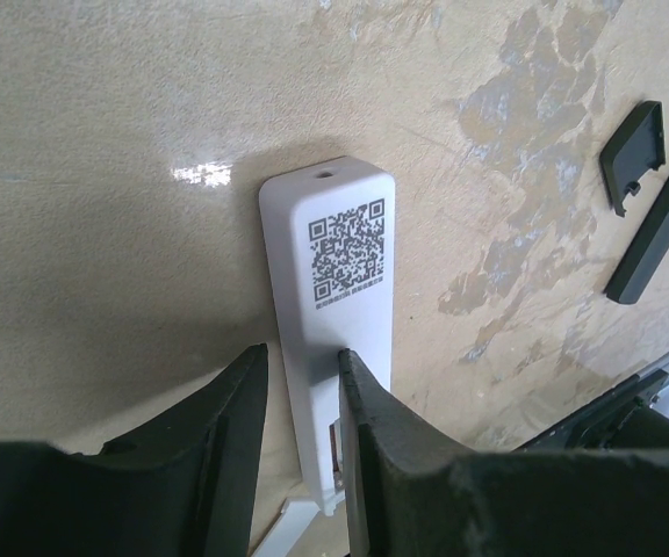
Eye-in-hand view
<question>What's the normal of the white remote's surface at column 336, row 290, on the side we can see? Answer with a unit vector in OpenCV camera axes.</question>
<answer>[0.57, 0.44, -0.69]</answer>
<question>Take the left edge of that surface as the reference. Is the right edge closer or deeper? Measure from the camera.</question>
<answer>Deeper</answer>
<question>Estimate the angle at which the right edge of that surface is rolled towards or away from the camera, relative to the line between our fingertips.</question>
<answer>Away by 33 degrees</answer>
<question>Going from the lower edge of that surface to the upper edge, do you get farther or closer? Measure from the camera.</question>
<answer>Closer</answer>
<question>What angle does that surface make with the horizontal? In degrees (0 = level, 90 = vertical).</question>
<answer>1 degree</answer>
